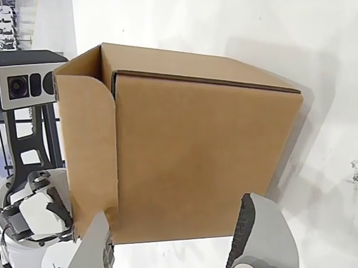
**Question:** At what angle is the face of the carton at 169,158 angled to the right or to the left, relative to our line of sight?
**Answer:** 15° to the right

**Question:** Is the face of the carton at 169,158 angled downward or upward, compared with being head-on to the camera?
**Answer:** downward

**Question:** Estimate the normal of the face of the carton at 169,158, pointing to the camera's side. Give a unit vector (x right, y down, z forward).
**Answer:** [0.26, 0.35, -0.90]

